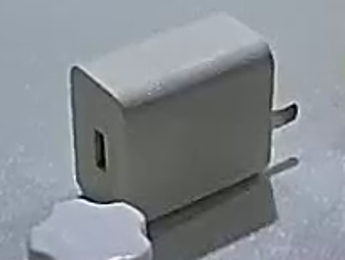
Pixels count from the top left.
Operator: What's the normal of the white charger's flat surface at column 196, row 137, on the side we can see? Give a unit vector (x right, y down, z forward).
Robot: (0.53, 0.43, -0.73)
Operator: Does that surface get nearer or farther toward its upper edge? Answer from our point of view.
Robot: nearer
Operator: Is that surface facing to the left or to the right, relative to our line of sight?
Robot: to the right
